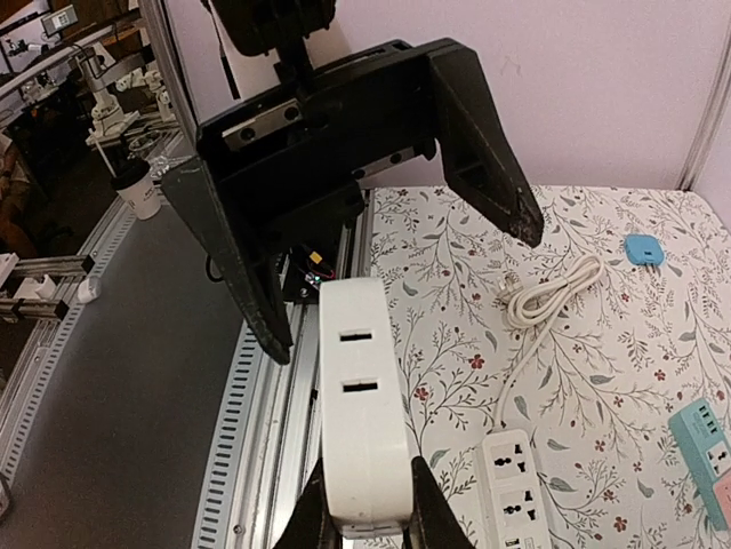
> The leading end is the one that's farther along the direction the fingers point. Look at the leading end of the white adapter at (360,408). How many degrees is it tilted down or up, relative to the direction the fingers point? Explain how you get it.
Ends: upper (348,279); lower (373,537)
Axis, lower to upper (right, down, forward): (-0.09, -0.76, 0.65)
Fingers: (0.00, -0.42, 0.91)
Result: 25° up.
